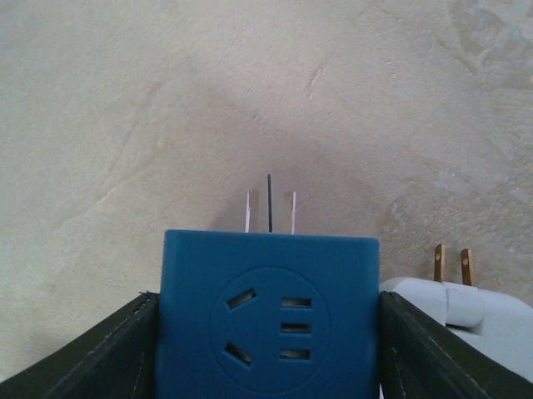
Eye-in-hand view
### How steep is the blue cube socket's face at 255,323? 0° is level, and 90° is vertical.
2°

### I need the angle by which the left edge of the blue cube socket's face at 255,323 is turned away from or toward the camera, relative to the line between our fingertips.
3° toward

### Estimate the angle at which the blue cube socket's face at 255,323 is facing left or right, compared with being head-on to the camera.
0°

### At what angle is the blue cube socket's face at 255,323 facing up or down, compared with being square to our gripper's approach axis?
36° up

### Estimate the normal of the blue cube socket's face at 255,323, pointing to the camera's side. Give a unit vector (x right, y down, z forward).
x=0.03, y=-0.16, z=-0.99

